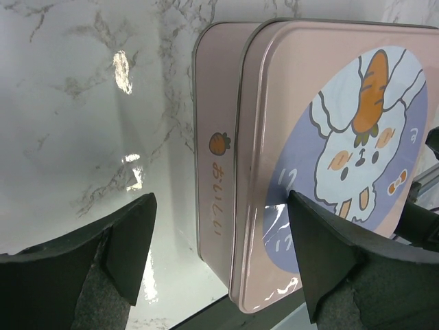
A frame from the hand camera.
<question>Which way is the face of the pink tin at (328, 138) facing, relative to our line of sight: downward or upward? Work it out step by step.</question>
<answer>Normal (right, down, forward): (0.51, 0.38, -0.77)
Result: down</answer>
